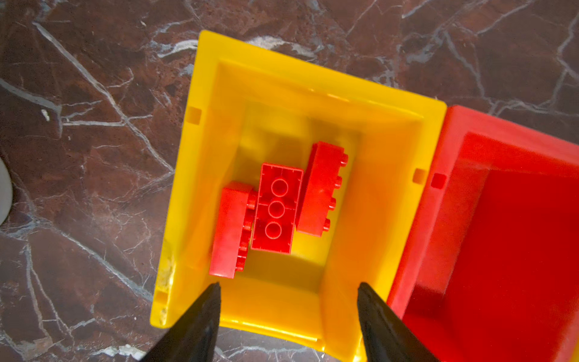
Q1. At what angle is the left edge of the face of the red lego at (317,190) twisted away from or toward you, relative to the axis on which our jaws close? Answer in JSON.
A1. {"direction": "toward", "degrees": 1}

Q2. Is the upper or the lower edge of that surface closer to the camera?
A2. the upper edge

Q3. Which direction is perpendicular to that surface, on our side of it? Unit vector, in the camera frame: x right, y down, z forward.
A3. x=0.04, y=0.13, z=-0.99

